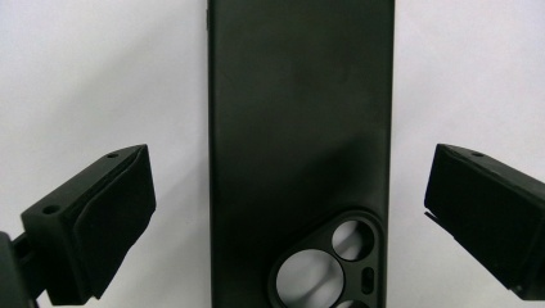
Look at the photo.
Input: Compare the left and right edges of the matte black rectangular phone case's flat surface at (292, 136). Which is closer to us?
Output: the left edge
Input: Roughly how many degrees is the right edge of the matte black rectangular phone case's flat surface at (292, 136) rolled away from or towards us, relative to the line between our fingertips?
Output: away from us by 4°
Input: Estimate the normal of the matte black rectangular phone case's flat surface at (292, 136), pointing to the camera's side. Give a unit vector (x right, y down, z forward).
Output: (0.07, 0.06, -1.00)
